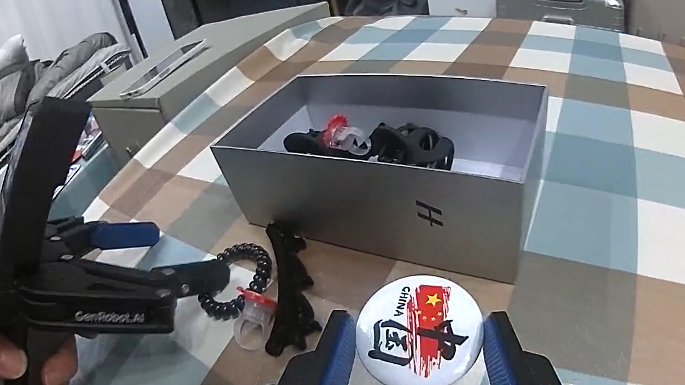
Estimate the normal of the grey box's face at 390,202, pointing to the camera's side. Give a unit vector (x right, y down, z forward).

x=-0.49, y=0.62, z=-0.61

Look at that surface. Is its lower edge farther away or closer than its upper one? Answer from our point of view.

farther away

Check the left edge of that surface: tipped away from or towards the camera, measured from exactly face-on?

away from the camera

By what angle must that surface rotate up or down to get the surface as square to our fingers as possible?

turn it 31° up

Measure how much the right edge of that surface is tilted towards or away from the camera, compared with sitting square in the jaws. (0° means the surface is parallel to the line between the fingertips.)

21° towards the camera

